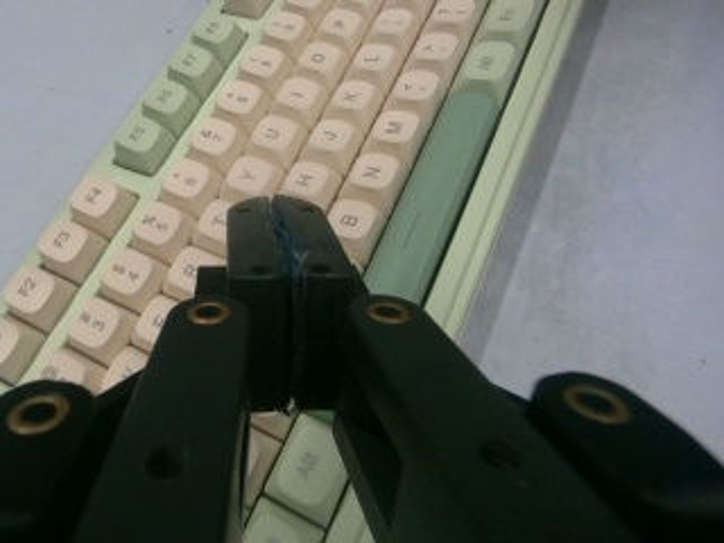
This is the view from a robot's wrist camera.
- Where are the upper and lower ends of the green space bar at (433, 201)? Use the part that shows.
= (480, 93) and (390, 298)
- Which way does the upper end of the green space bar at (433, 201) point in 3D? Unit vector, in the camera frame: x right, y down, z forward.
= x=0.38, y=-0.84, z=0.40
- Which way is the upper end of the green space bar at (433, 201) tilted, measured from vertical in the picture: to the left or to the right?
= To the right
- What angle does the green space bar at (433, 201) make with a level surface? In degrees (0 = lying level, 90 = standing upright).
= 0 degrees
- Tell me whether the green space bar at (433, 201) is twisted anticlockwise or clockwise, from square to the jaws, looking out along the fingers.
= Clockwise
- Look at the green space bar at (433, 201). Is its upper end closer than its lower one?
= No
